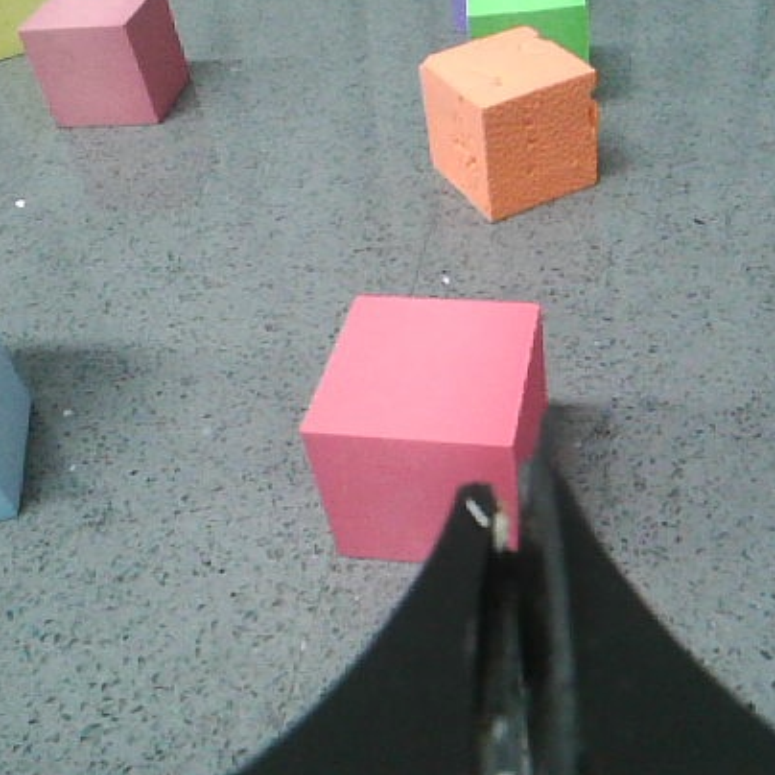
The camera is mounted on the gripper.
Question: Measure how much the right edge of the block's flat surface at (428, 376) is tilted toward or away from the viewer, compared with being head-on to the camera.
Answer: 10 degrees toward.

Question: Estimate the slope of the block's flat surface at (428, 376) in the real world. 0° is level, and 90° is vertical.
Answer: 0 degrees.

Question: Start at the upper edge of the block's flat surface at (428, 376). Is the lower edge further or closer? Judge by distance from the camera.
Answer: Closer.

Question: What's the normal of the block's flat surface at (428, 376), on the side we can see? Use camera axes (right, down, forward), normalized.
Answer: x=-0.15, y=-0.70, z=-0.70

